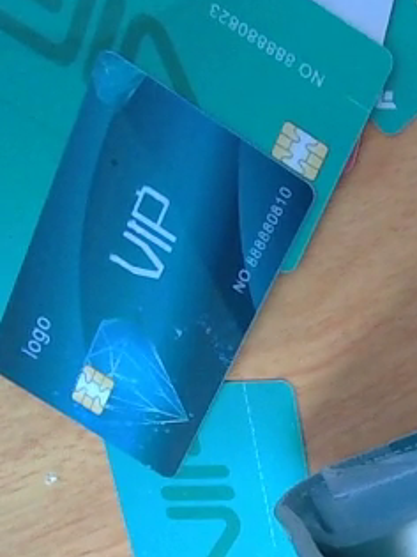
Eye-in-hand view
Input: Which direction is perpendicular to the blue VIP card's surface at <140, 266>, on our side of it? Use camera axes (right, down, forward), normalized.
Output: [-0.53, 0.14, -0.83]
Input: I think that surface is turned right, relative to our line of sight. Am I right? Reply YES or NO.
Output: NO
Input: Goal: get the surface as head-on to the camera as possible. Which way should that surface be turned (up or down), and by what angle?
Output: turn it 10 deg up
